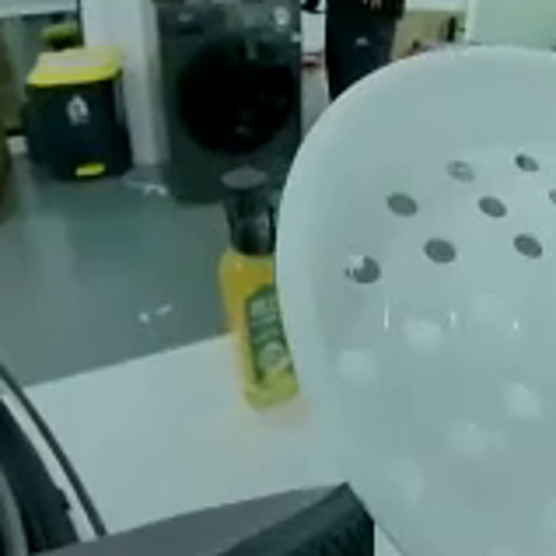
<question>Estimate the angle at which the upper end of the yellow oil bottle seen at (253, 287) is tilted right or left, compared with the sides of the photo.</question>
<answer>5° left</answer>
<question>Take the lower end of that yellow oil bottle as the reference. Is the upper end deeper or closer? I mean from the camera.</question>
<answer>closer</answer>
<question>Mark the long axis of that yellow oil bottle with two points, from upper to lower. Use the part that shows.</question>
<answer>(244, 169) and (266, 405)</answer>
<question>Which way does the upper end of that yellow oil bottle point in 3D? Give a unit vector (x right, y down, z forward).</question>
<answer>x=-0.06, y=-0.88, z=-0.48</answer>
